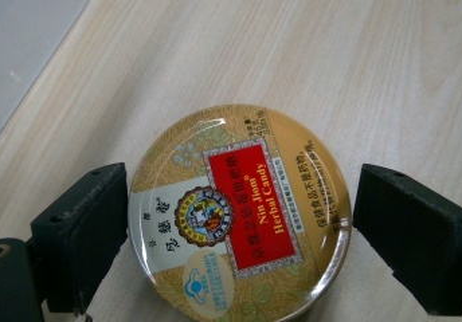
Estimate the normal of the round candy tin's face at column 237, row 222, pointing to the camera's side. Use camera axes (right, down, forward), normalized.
[0.07, -0.24, -0.97]
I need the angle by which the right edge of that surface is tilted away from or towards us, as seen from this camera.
away by 5°
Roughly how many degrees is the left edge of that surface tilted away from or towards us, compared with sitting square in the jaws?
towards by 1°
